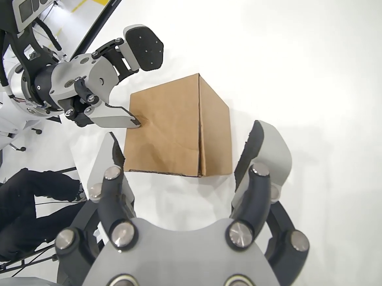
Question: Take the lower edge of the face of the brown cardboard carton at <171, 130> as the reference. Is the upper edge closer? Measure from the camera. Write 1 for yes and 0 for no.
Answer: 0

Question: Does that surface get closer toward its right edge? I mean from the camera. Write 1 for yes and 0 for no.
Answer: 1

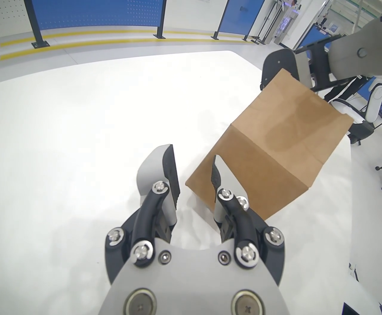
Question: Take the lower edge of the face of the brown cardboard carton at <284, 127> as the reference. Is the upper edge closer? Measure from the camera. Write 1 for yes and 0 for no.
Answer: 0

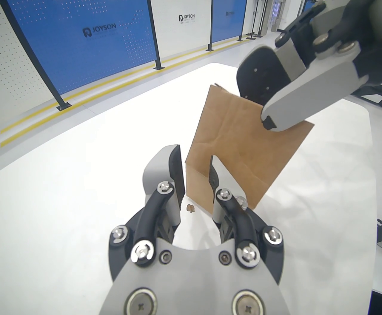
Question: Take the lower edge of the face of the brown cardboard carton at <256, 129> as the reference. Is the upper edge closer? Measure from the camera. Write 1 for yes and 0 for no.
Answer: 1

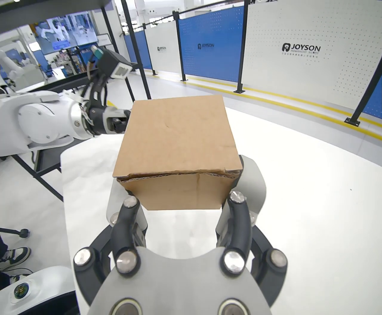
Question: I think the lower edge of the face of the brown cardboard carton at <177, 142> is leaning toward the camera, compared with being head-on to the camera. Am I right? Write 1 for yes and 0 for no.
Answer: 1

